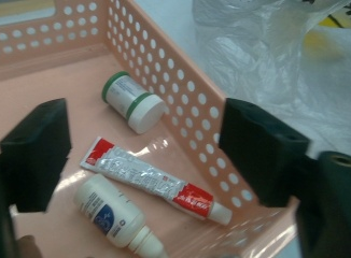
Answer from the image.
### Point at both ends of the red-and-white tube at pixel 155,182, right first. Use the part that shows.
230,218 and 88,148

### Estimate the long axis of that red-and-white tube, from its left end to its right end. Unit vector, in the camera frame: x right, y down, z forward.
(0.91, 0.39, -0.09)

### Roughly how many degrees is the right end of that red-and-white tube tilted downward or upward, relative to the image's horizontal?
26° down

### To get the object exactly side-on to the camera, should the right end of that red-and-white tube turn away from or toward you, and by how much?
turn it 5° away from me

